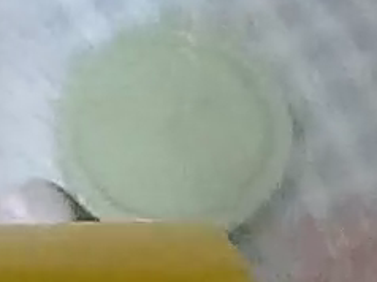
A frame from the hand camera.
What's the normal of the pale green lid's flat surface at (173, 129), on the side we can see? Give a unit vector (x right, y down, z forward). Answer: x=0.03, y=-0.40, z=-0.92
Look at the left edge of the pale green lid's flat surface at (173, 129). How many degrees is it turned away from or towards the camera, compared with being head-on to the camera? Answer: towards by 1°
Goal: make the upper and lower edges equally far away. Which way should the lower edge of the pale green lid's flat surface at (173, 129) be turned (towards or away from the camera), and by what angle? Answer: turn it away from the camera by 24°
